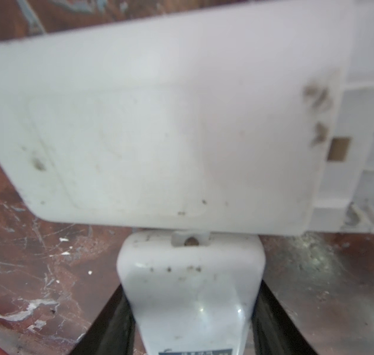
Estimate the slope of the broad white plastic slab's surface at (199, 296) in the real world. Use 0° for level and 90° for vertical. 9 deg
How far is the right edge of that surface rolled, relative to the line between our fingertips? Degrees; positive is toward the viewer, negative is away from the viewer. 1
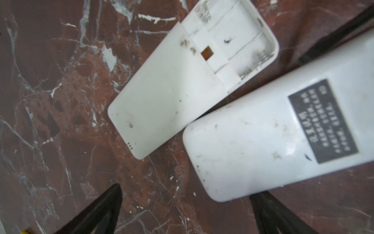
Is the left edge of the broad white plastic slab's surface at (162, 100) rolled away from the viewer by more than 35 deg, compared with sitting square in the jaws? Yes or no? No
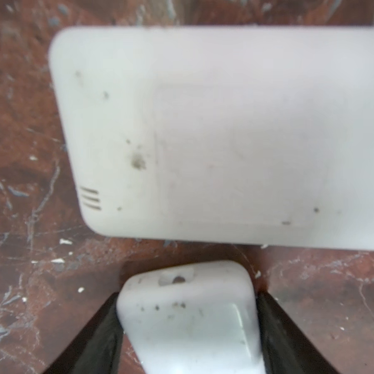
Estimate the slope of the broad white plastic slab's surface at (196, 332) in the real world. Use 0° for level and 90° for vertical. 5 deg
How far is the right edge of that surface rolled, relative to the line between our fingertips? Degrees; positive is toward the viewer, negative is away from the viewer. 5
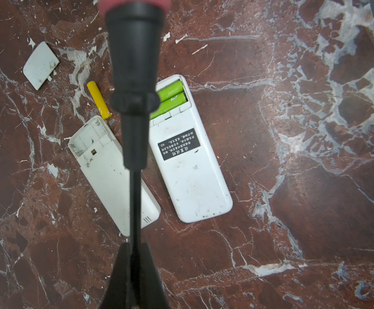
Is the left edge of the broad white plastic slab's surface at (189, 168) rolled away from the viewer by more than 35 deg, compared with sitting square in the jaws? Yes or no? No
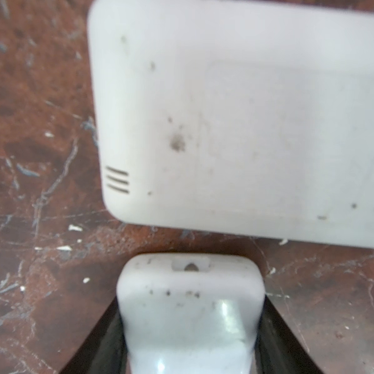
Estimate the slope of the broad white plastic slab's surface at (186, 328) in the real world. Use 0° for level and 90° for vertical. 9 deg
